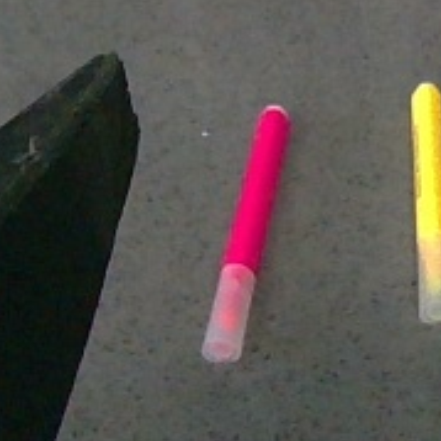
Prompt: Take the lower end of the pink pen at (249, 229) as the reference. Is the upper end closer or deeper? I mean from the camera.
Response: Deeper

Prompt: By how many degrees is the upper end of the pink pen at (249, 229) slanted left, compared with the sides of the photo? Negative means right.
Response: -13

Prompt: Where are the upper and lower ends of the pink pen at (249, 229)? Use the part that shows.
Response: (278, 106) and (217, 362)

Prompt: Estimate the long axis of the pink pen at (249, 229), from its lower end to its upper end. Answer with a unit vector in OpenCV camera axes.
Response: x=0.19, y=-0.77, z=0.61

